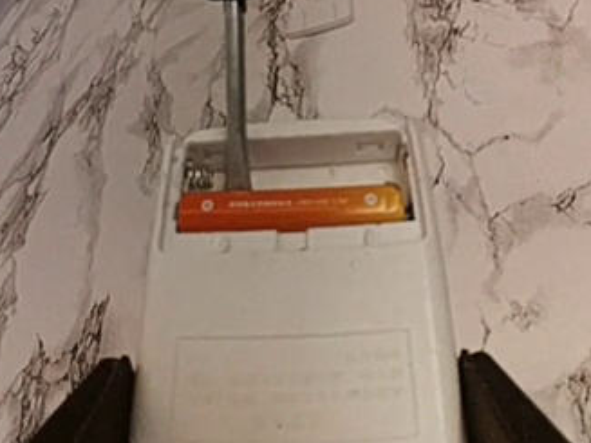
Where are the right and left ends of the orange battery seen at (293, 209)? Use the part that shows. (406, 203) and (179, 212)
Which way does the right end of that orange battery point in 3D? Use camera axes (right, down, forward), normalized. (0.99, -0.04, -0.10)
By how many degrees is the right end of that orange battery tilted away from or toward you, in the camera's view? 6° toward me.
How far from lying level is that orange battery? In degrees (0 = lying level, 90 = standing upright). 15°.
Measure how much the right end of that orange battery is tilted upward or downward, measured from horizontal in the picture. 2° upward.
